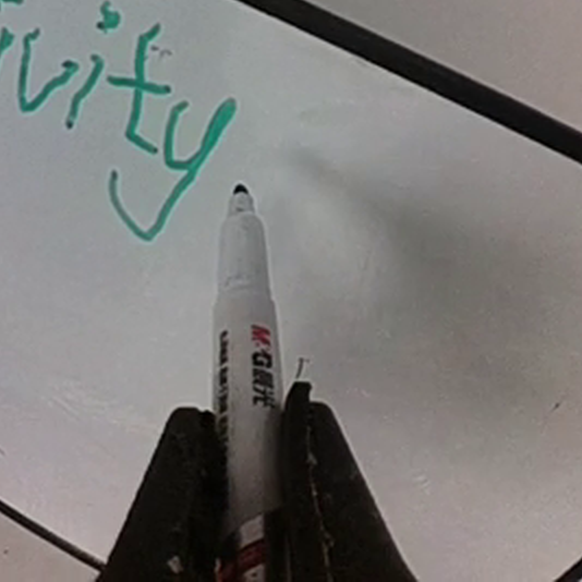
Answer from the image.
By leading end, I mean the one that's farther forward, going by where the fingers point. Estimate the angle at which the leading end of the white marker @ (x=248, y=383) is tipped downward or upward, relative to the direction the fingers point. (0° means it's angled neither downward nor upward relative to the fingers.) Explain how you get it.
Ends: upper (x=242, y=186); lower (x=254, y=581)
Axis, lower to upper (right, down, forward): x=-0.07, y=-0.57, z=0.82
Fingers: x=-0.05, y=-0.69, z=0.72
Result: 9° downward
